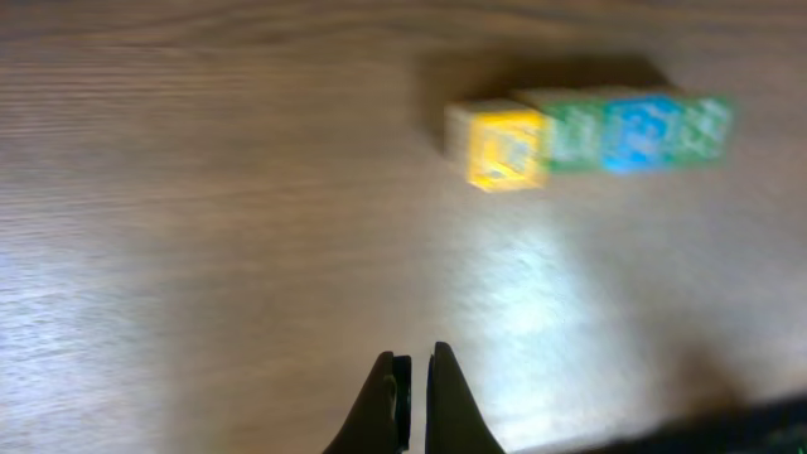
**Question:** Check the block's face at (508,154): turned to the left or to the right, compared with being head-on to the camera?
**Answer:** right

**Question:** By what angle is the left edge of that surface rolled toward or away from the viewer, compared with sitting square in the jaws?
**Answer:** 12° toward

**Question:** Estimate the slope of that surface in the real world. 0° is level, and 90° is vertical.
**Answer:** 3°

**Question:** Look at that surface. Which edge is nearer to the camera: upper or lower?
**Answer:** upper

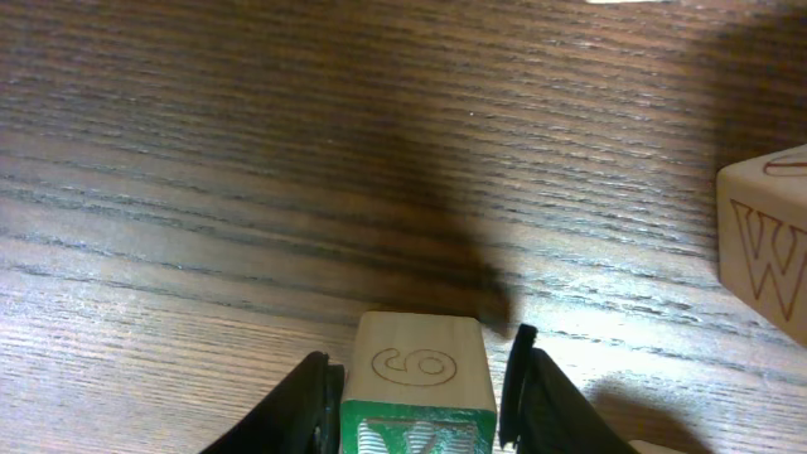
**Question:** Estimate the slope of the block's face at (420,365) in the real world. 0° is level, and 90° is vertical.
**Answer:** 87°

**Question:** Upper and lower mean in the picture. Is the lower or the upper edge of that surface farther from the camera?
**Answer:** upper

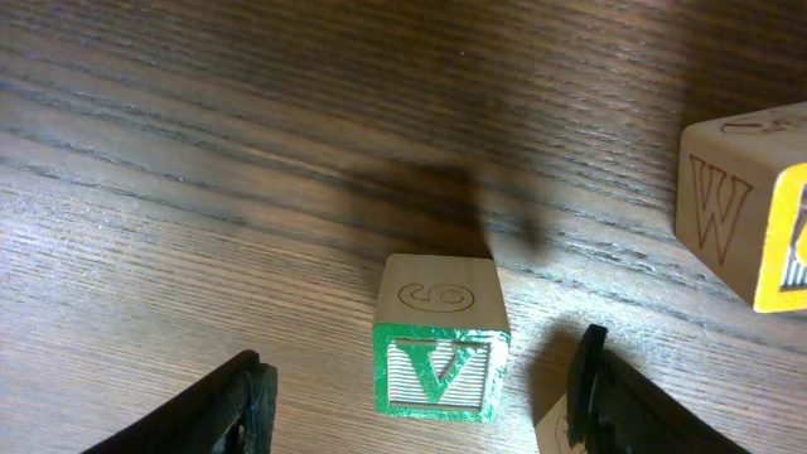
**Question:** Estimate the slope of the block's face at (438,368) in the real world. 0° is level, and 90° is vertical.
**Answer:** 1°

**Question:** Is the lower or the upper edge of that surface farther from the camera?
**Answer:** lower

